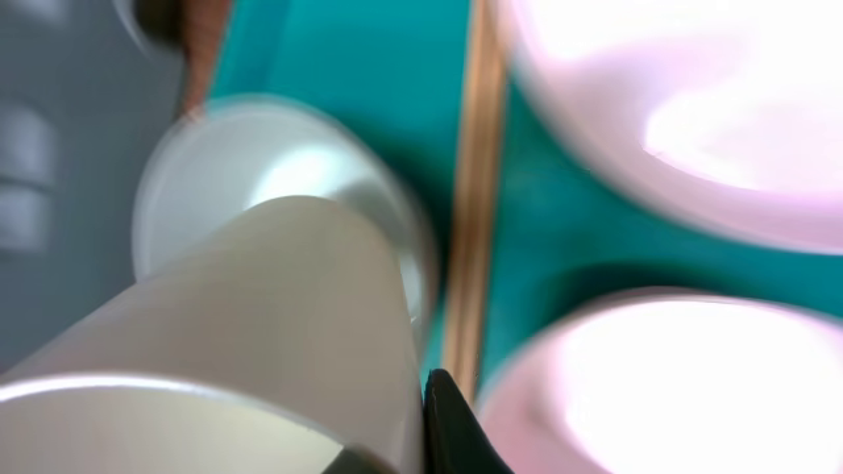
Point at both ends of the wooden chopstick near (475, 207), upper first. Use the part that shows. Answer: (493, 0) and (457, 400)
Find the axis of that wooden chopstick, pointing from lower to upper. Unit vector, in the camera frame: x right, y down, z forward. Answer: x=0.06, y=-0.97, z=-0.22
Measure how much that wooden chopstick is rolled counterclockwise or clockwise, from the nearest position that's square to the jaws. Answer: CW by 3°.
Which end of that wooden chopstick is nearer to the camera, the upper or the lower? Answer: Upper.
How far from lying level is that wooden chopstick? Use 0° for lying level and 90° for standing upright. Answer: 2°.
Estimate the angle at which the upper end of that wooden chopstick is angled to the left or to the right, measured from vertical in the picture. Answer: Right by 5°.
